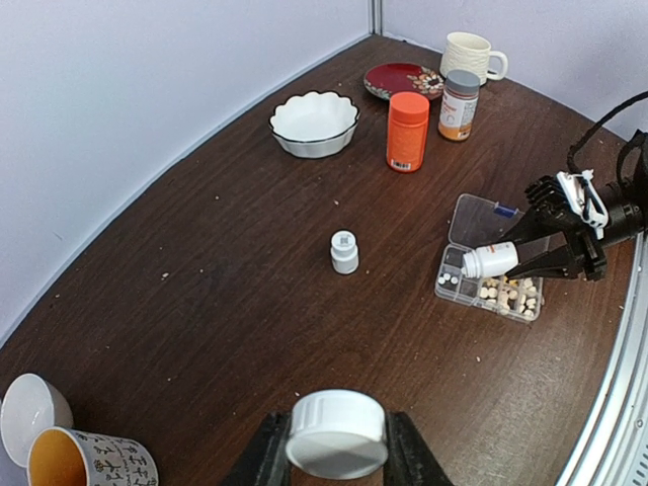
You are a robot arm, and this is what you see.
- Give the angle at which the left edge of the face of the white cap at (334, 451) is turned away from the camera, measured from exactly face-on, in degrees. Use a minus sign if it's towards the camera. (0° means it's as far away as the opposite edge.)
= 8
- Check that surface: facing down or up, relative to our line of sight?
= down
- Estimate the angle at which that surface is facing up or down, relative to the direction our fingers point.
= 0 degrees
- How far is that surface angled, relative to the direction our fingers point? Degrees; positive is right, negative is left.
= -4
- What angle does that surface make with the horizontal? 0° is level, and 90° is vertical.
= 56 degrees
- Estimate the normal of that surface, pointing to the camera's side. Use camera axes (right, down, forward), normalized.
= x=-0.10, y=0.39, z=-0.92
